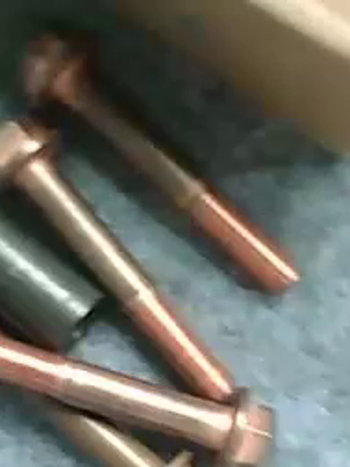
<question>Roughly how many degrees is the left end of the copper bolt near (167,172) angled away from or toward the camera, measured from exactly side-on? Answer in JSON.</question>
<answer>{"direction": "away", "degrees": 7}</answer>
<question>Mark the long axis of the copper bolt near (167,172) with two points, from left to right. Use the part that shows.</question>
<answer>(30,45) and (292,287)</answer>
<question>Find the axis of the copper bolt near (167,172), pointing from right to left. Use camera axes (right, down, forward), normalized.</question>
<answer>[-0.75, -0.66, 0.07]</answer>
